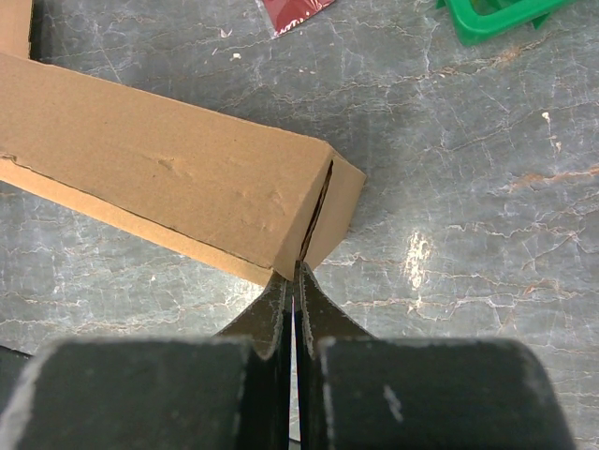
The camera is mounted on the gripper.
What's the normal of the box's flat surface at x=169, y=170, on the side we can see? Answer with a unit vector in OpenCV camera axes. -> [-0.12, -0.44, -0.89]
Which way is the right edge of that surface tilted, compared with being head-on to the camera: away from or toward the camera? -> Toward
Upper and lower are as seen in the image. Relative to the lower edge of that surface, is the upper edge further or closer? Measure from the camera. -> Further
